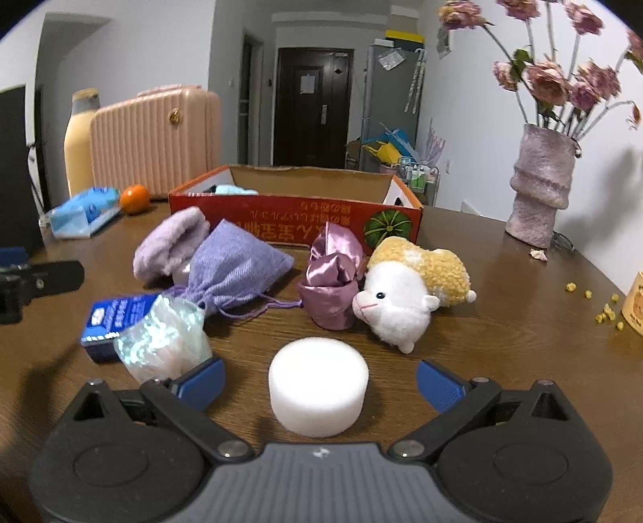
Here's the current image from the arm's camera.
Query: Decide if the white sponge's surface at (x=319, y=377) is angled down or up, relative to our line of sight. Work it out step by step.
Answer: Normal (right, down, forward): (0.07, -0.87, -0.49)
Result: Up.
